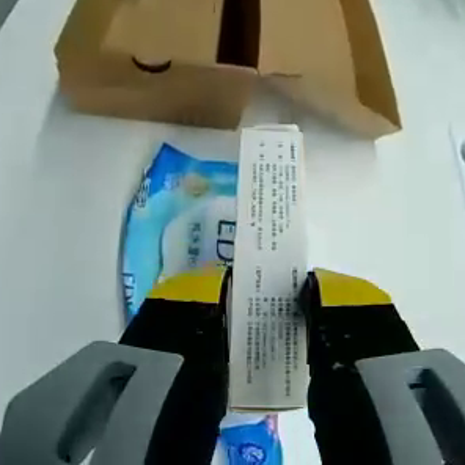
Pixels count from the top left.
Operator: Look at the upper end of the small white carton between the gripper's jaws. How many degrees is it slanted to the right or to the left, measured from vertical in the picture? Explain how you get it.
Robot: Ends: upper x=272, y=126; lower x=267, y=410
Result: 1 deg right
